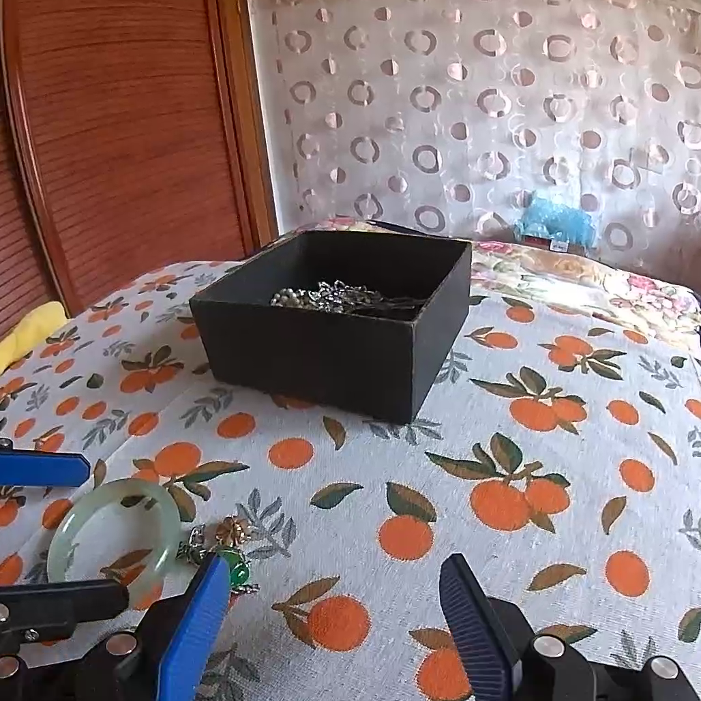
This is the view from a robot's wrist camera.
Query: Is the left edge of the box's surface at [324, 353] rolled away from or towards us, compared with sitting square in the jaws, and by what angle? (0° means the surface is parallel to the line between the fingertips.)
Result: 26° away from us
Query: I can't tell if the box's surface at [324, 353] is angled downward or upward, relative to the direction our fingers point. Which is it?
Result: Downward
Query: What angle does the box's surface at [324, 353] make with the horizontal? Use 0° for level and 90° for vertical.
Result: 90°
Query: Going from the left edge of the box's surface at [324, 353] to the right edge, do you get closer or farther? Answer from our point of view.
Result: Closer
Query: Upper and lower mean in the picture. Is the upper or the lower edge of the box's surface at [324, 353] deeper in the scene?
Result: The lower edge
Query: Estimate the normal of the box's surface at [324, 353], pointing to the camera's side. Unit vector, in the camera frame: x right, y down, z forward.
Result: [-0.42, 0.51, -0.75]
